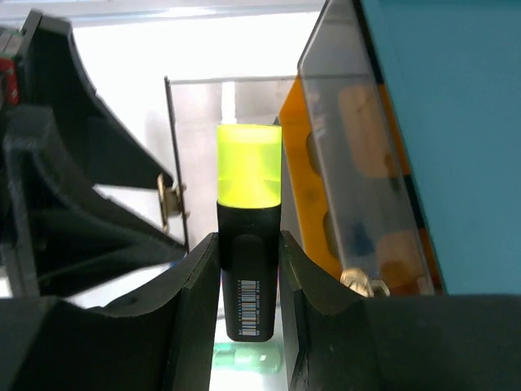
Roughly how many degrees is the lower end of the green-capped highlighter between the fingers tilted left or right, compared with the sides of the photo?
1° left
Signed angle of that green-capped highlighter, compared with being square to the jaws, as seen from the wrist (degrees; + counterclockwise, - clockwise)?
-2
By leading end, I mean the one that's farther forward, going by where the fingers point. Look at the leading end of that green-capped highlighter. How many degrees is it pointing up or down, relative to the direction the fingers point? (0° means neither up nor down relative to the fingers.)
59° up
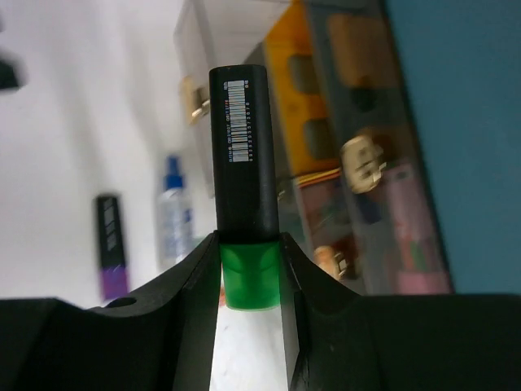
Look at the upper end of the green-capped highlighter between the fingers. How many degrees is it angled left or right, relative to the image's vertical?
5° left
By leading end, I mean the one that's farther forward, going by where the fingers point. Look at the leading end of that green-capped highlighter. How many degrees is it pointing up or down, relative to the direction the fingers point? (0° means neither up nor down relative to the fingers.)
44° up
